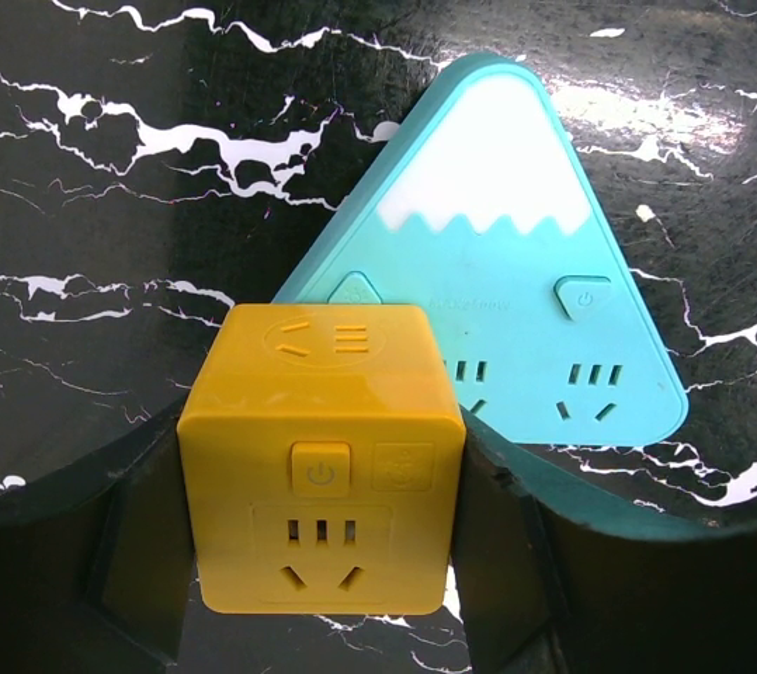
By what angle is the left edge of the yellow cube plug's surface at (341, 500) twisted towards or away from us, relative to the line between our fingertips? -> 0 degrees
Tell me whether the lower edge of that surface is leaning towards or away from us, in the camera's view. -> away
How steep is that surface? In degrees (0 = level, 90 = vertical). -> 8 degrees
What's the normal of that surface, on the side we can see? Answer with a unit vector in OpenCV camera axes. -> [0.06, 0.42, -0.90]
